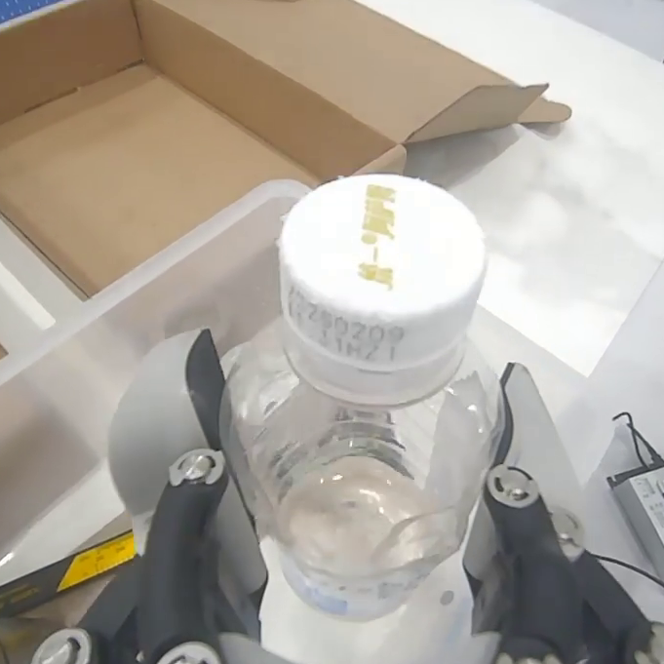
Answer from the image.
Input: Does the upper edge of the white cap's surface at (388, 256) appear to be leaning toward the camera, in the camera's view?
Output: no
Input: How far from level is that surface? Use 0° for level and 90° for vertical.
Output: 3 degrees
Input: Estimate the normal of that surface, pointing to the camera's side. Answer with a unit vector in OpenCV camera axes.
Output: x=0.00, y=-0.58, z=-0.81
